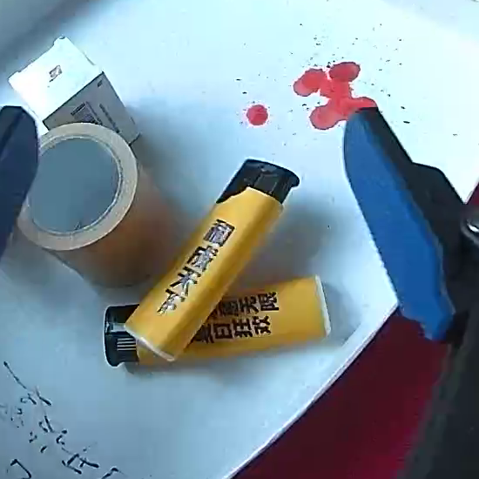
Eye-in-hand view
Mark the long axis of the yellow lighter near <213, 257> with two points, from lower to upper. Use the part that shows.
<146, 349> and <275, 162>
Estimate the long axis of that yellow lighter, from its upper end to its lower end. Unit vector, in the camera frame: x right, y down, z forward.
(-0.52, 0.84, -0.17)
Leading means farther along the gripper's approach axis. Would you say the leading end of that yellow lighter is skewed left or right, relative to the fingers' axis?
Right
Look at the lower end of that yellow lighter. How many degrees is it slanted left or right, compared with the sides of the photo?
35 degrees left
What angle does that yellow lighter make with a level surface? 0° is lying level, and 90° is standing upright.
2 degrees
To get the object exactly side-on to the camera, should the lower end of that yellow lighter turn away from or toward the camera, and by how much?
Turn it 7 degrees away from the camera
